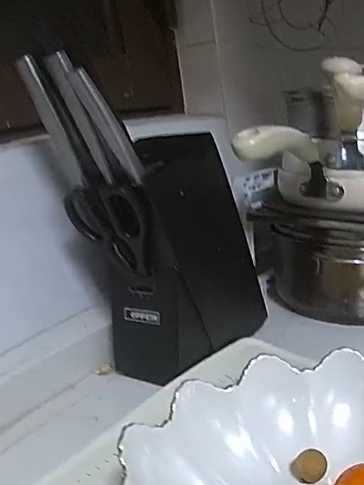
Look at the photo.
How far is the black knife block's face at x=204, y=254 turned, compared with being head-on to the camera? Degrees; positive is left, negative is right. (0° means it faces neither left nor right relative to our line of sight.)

-54

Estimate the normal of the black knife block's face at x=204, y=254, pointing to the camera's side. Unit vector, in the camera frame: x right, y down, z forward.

[0.78, 0.06, -0.63]

